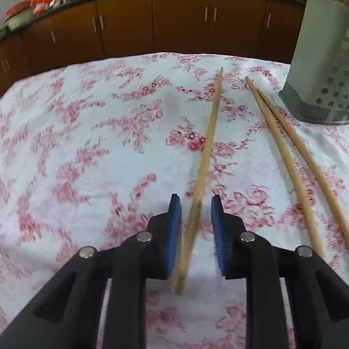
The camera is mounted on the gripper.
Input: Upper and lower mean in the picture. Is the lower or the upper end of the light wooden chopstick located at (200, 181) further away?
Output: The upper end.
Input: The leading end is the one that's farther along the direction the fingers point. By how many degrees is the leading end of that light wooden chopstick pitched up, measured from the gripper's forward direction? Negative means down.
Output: 36
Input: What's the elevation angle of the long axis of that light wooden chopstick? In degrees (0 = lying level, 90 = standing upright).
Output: 1°.
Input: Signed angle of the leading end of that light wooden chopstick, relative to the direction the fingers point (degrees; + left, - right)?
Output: -13
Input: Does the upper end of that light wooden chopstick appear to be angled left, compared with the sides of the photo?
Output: Nope.
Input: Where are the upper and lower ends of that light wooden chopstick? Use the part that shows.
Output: (222, 67) and (177, 293)
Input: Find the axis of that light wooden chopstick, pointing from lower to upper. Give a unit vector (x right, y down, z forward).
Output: x=0.24, y=-0.83, z=0.51
